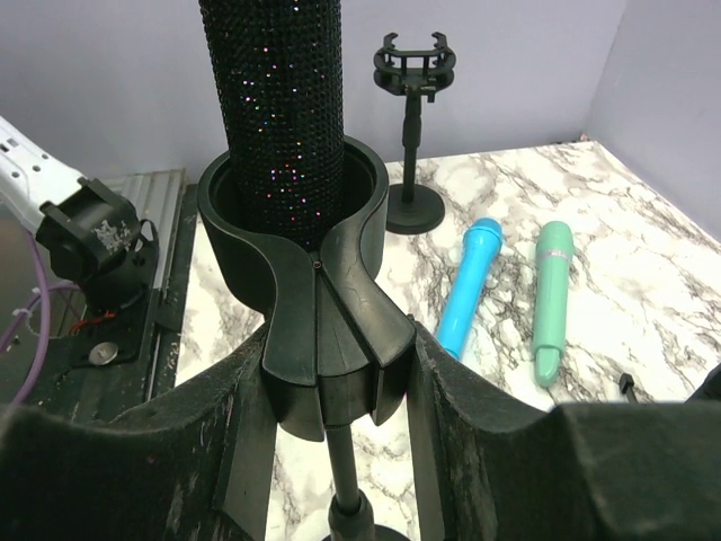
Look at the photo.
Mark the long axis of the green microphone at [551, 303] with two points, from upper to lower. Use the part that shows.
[557, 221] and [545, 387]
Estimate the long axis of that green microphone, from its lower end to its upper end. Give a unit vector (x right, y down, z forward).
[0.32, -0.71, 0.62]
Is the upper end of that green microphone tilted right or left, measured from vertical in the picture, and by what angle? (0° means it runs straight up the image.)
4 degrees right
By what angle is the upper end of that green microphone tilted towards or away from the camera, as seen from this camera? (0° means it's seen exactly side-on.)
42 degrees away
